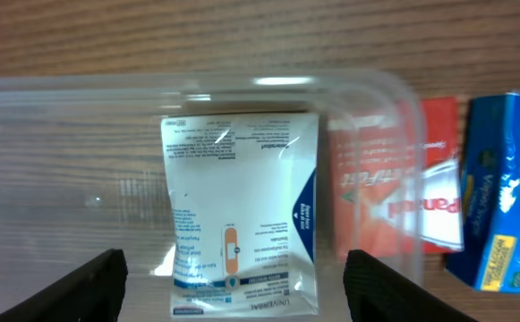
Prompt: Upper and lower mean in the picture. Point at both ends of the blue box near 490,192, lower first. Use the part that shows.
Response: 486,292 and 495,94

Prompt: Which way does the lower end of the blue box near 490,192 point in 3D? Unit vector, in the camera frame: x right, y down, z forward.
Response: x=-0.06, y=1.00, z=-0.01

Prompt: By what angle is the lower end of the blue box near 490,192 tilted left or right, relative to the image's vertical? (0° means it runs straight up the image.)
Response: 3 degrees left

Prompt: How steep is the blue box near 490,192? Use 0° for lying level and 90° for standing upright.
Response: 8 degrees

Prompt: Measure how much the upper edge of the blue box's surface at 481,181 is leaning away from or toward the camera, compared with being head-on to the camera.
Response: 8 degrees away from the camera

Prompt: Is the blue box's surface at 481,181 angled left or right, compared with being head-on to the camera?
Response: left

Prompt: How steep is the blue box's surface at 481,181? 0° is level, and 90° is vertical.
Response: 89 degrees

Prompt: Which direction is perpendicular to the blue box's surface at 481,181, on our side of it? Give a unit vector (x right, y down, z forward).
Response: x=-0.99, y=-0.10, z=-0.05

